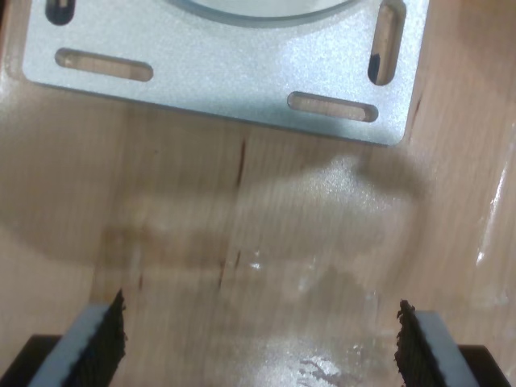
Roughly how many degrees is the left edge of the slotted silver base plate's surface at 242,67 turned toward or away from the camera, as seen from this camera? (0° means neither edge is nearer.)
Toward by 2°

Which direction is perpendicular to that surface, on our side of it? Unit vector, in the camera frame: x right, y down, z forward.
(0.06, 0.13, -0.99)

